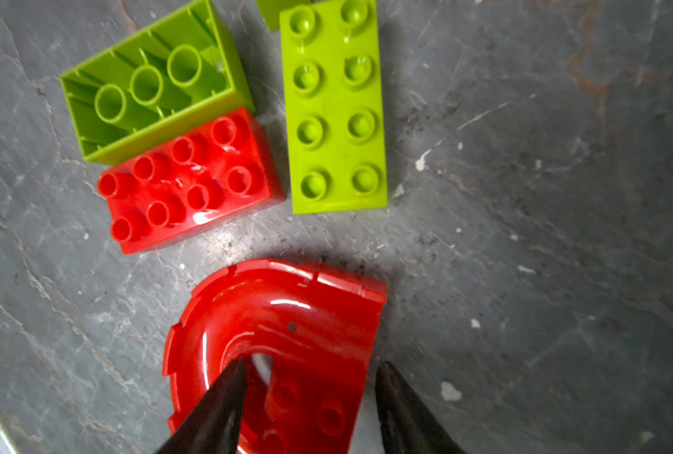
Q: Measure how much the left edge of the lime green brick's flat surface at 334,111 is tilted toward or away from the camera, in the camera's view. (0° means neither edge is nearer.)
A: away from the camera by 4 deg
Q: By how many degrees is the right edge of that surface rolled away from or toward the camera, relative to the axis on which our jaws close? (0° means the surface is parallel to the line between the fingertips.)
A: toward the camera by 9 deg
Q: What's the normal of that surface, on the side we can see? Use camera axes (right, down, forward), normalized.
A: [-0.04, 0.04, -1.00]
